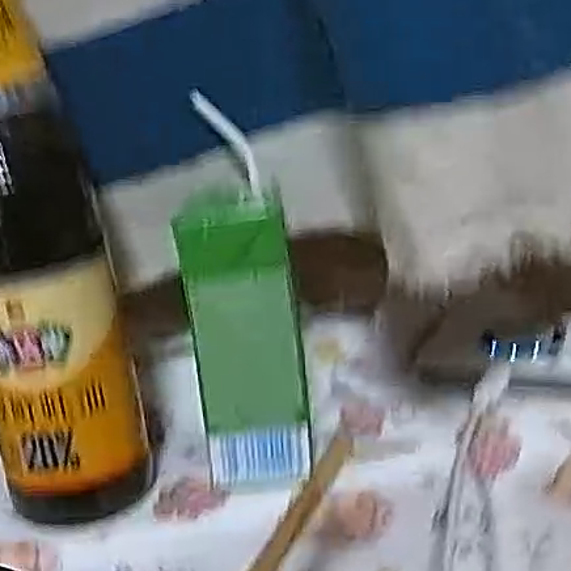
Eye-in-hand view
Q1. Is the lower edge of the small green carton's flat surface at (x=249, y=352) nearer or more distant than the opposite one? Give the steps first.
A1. Normal (right, down, forward): [0.04, 0.24, -0.97]
Result: More distant

